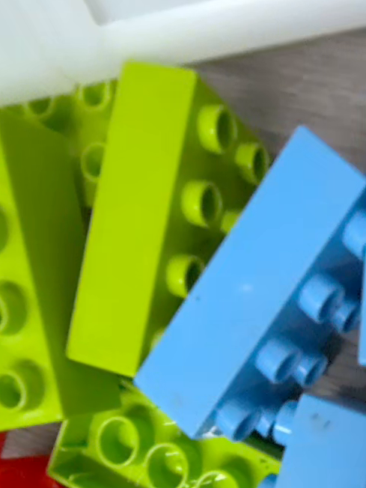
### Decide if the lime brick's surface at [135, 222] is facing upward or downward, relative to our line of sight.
Upward

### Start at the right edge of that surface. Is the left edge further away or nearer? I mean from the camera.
Further away

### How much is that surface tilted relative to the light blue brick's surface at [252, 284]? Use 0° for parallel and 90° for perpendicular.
0°

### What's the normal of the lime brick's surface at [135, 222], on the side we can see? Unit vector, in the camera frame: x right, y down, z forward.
x=-0.54, y=-0.25, z=-0.80

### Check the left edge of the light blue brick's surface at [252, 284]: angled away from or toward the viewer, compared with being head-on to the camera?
Away from the viewer

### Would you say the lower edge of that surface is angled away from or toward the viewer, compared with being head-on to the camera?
Toward the viewer

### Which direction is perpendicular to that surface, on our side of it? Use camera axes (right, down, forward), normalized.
x=-0.54, y=-0.24, z=-0.80

